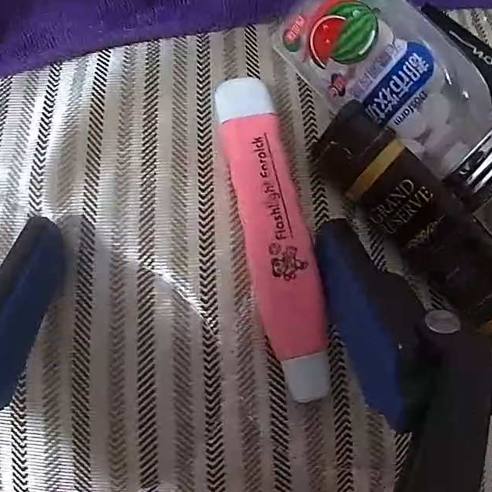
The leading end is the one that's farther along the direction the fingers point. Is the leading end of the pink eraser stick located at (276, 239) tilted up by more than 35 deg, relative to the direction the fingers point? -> yep
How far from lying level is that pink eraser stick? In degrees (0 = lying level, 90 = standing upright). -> 3 deg
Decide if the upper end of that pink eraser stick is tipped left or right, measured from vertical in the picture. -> left
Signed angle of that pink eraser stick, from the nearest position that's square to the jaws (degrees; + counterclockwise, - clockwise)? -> 15
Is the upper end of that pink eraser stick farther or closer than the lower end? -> farther
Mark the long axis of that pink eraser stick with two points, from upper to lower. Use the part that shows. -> (233, 79) and (315, 399)
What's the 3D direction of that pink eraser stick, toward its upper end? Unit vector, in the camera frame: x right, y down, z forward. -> (-0.23, -0.96, 0.14)
